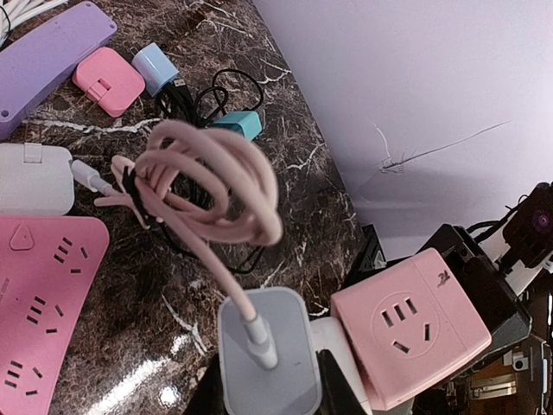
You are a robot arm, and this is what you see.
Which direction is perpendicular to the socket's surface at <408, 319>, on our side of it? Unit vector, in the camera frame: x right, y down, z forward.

(-0.22, -0.59, -0.78)

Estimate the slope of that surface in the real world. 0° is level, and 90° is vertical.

65°

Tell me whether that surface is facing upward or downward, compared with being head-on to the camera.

up

